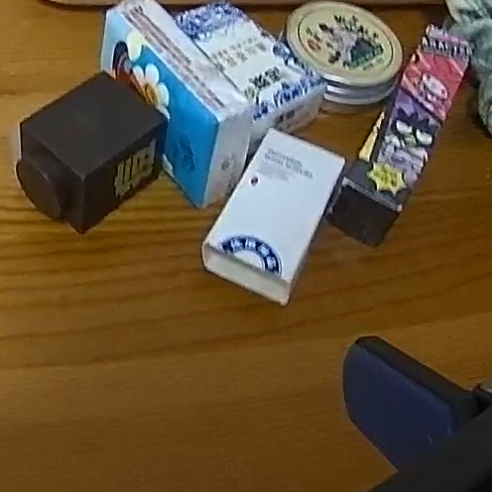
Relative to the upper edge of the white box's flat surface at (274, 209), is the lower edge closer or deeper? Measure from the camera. closer
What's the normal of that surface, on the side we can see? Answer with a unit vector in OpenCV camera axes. x=0.18, y=-0.54, z=-0.82
